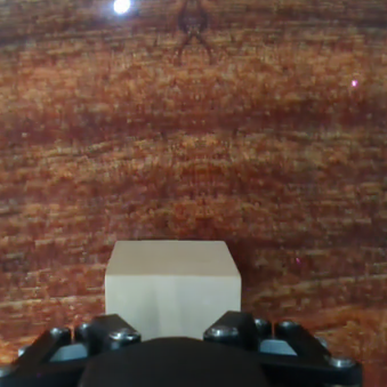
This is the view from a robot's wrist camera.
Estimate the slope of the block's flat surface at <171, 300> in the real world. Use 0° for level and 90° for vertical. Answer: 3 deg.
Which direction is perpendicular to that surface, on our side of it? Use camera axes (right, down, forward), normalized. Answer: x=0.03, y=0.07, z=-1.00
